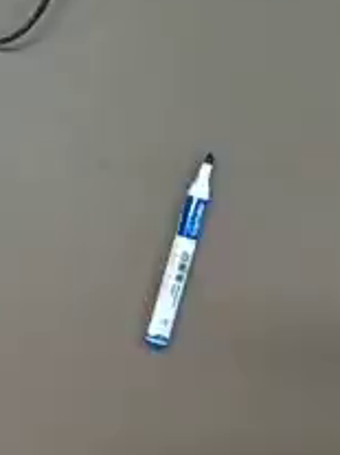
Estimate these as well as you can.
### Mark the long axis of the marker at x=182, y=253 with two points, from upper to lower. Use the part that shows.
x=210, y=154 and x=155, y=348

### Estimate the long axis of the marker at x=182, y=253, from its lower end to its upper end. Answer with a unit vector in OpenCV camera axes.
(0.27, -0.96, 0.03)

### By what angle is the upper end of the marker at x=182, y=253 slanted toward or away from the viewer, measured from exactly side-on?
Away by 1°.

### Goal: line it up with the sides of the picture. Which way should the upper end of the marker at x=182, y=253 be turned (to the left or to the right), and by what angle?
Turn it left by 16°.

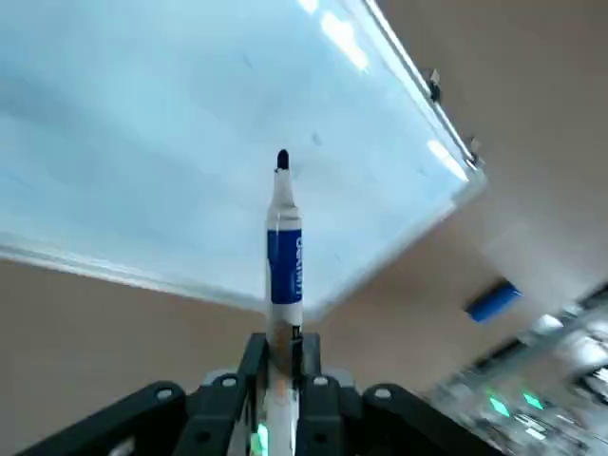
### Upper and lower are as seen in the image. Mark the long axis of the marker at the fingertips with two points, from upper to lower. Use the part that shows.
x=284, y=150 and x=284, y=455

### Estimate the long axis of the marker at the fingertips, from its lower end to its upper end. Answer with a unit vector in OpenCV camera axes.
(0.00, -1.00, -0.05)

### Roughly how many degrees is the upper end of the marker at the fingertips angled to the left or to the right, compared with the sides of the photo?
0°.

